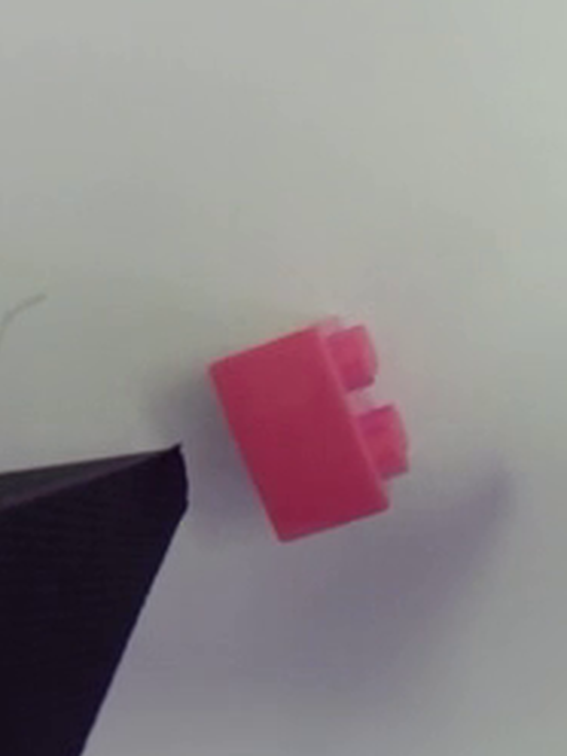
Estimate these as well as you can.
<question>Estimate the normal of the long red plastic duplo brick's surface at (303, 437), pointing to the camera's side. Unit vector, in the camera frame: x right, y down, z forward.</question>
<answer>(-0.20, 0.15, -0.97)</answer>
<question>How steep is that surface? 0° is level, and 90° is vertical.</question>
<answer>1 deg</answer>
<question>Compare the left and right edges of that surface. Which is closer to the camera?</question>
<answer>right</answer>
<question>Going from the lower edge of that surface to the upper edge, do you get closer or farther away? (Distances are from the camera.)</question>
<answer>closer</answer>
